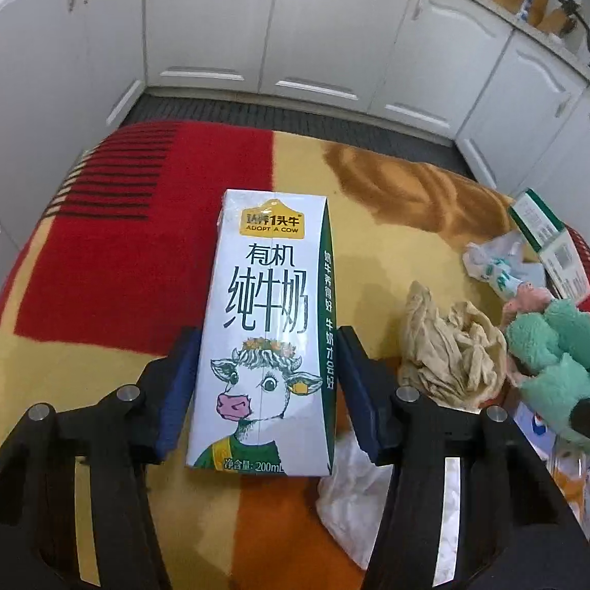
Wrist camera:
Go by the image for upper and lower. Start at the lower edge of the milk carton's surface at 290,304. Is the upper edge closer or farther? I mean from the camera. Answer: farther
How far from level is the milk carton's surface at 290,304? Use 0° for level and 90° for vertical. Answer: 6 deg
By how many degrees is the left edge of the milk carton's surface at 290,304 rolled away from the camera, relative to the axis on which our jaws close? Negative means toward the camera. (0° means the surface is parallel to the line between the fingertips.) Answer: -2
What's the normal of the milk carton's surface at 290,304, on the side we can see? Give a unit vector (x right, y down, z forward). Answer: (0.12, -0.43, -0.90)
